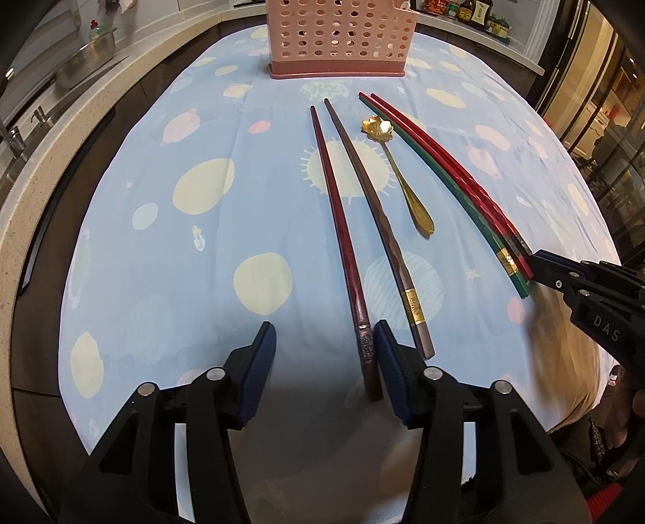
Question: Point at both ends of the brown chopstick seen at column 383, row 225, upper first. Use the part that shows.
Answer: column 324, row 99 and column 427, row 358

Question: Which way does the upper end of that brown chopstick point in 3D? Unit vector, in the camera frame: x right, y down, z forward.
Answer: (-0.22, -0.89, 0.39)

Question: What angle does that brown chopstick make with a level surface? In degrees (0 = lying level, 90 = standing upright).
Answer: 0°

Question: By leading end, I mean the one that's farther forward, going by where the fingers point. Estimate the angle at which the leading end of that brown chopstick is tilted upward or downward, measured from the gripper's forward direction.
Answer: up by 51°

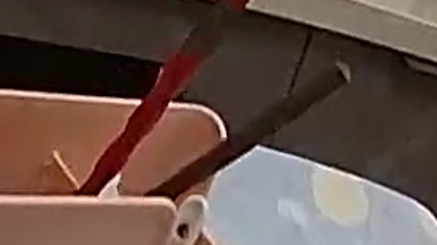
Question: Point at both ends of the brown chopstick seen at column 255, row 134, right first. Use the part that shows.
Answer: column 351, row 69 and column 158, row 198

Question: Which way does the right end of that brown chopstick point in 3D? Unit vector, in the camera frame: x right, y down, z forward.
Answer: (0.80, -0.54, -0.26)

